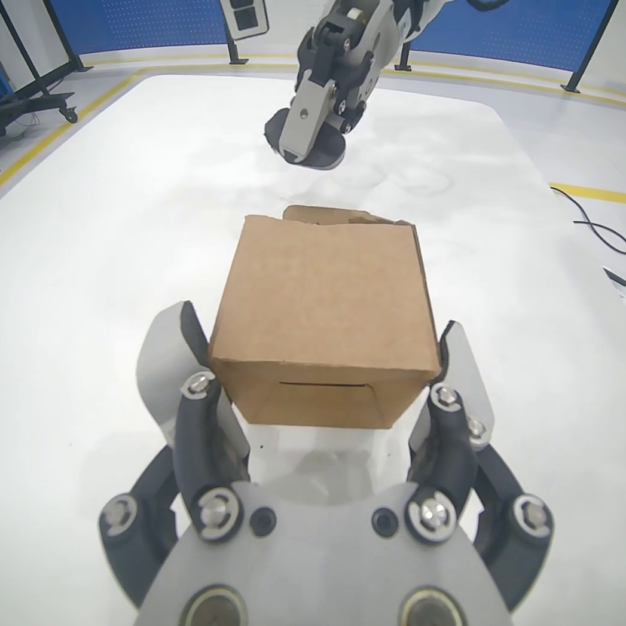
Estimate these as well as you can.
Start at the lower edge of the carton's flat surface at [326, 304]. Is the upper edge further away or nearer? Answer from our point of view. Further away.
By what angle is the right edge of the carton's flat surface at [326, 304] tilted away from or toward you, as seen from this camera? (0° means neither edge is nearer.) Away from me by 3 deg.
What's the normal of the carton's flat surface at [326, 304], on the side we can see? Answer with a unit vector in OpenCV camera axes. x=0.00, y=-0.58, z=-0.81
